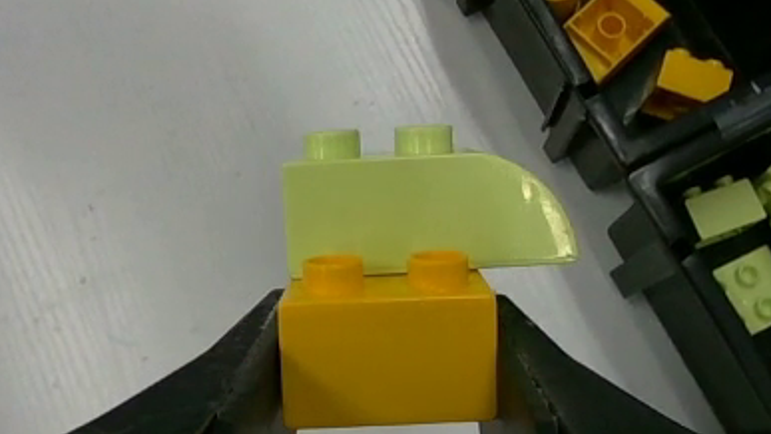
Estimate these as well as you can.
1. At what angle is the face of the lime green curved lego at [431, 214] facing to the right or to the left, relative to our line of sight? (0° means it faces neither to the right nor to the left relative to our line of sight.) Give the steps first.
Normal (right, down, forward): x=0.01, y=0.07, z=-1.00
Result: Right by 4 degrees
